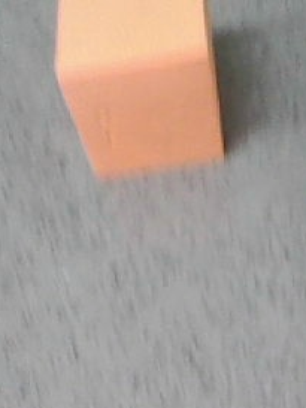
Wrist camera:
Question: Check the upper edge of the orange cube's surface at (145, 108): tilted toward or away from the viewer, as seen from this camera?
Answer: toward

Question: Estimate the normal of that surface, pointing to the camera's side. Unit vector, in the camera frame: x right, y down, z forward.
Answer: (0.03, 0.80, -0.60)

